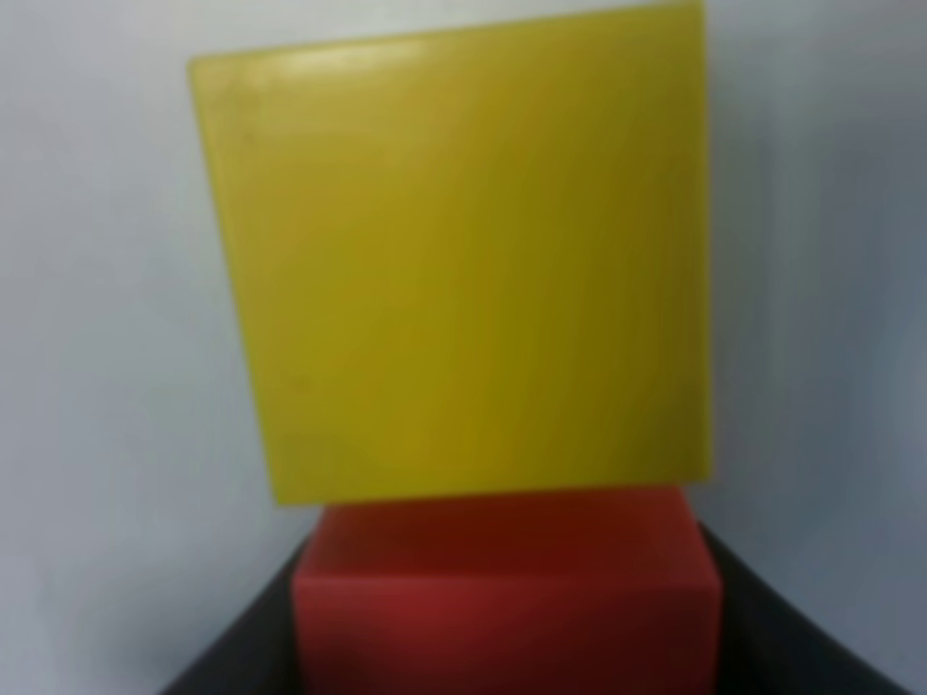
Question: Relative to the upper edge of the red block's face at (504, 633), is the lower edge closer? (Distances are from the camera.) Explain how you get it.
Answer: Normal (right, down, forward): (-0.05, 0.33, -0.94)
Result: No.

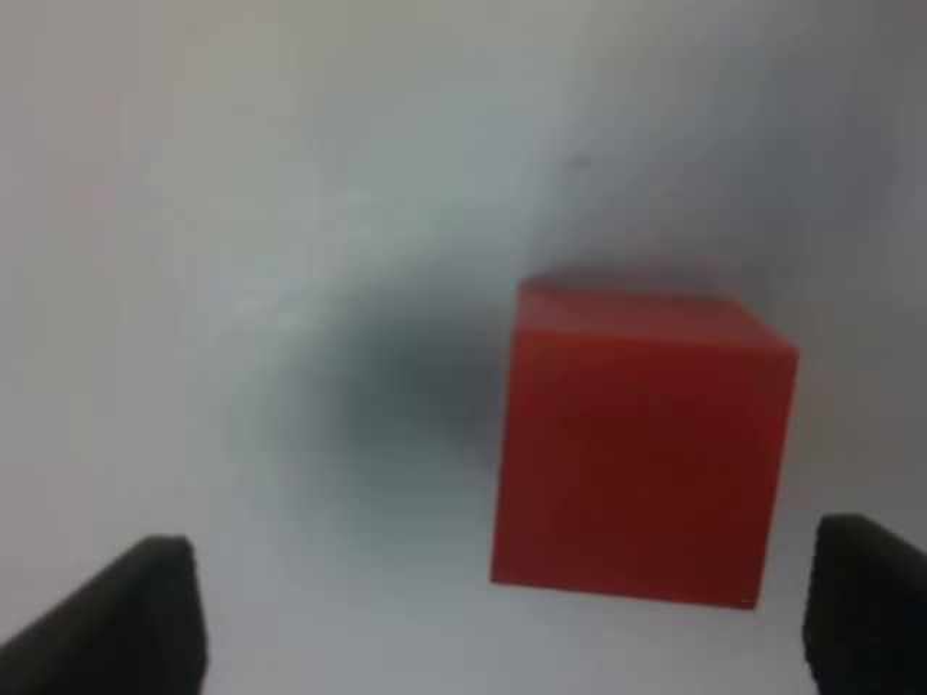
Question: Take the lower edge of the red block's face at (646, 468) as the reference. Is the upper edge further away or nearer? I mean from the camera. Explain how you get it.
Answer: Normal (right, down, forward): (-0.02, 0.22, -0.97)
Result: Nearer.

